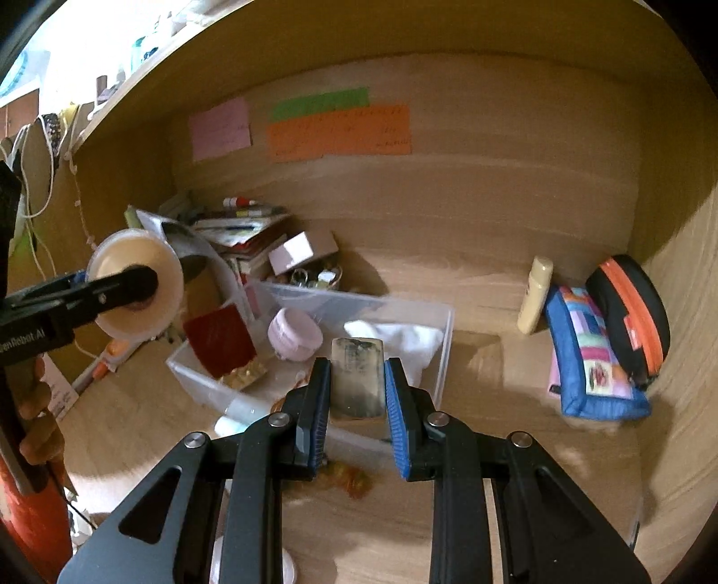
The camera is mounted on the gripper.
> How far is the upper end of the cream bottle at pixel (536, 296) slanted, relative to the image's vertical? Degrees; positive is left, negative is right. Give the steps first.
Ends: upper (545, 257); lower (524, 334)
Result: -15
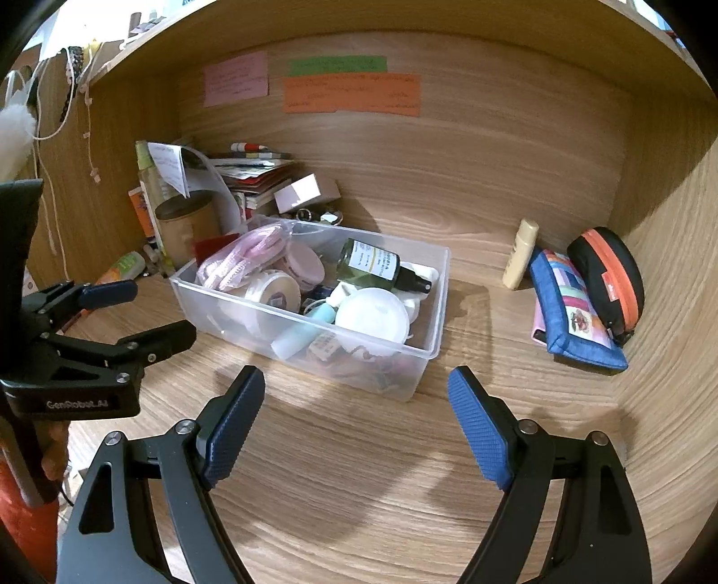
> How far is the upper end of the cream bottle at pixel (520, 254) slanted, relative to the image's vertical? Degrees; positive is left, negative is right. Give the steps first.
Ends: upper (531, 220); lower (508, 288)
Result: -18
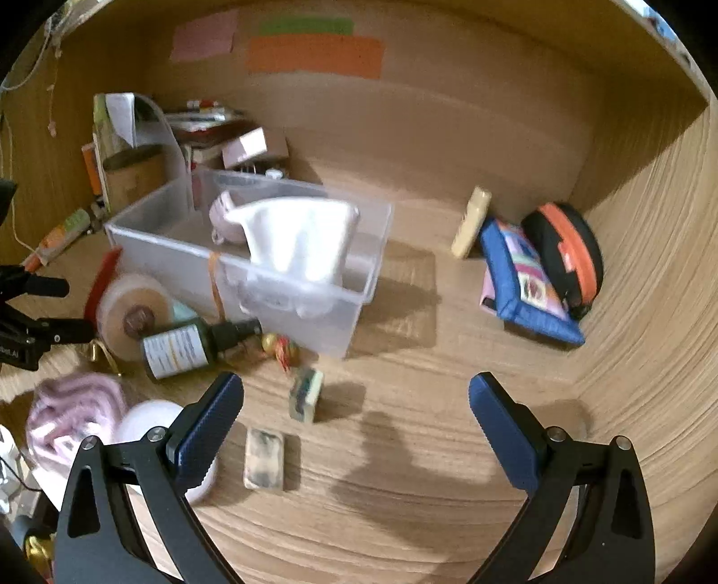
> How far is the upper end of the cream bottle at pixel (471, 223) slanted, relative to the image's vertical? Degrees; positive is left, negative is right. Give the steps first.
Ends: upper (485, 189); lower (456, 258)
Result: -24
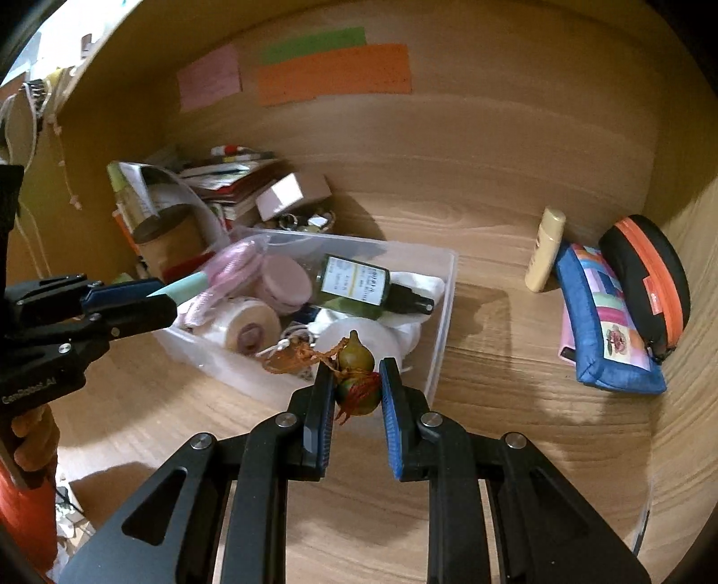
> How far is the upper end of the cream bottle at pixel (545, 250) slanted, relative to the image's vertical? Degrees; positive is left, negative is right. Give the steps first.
Ends: upper (555, 209); lower (531, 290)
Result: -16
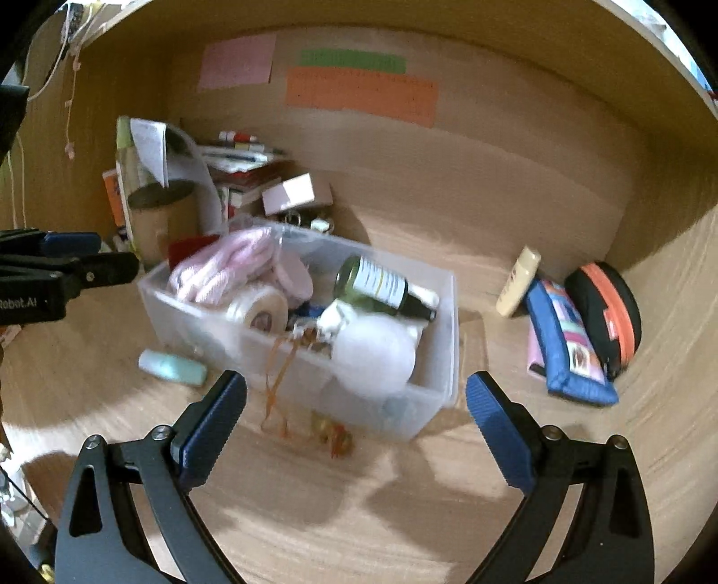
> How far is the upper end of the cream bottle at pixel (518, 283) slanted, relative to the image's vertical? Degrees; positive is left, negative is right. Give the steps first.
Ends: upper (533, 249); lower (500, 316)
Result: -26
